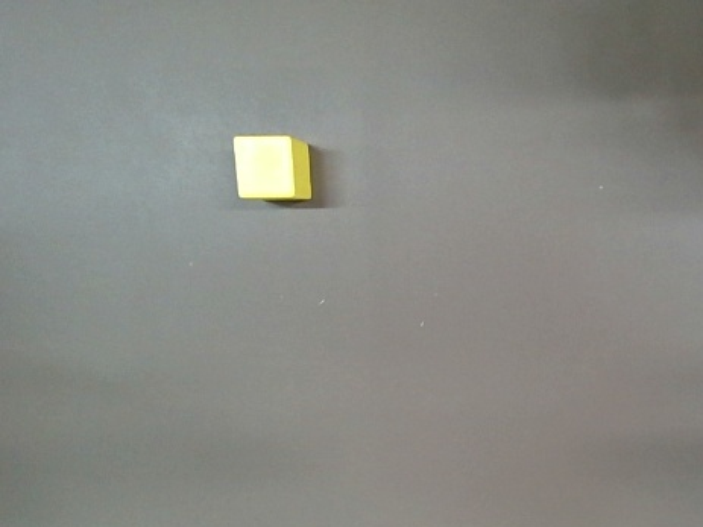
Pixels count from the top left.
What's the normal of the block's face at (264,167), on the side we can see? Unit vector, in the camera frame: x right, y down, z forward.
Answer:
x=-0.21, y=0.09, z=-0.97
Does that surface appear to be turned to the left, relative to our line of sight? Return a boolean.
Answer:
true
